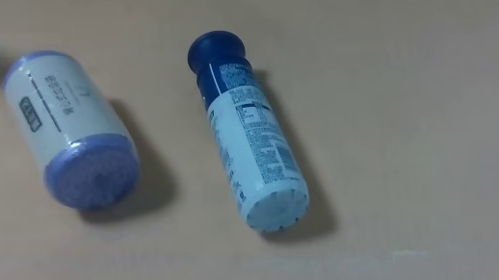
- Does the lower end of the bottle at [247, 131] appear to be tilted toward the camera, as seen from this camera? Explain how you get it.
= Ends: lower [283, 227]; upper [209, 32]
Axis, upper to lower (right, down, forward): (0.27, 0.72, -0.64)
Result: Yes.
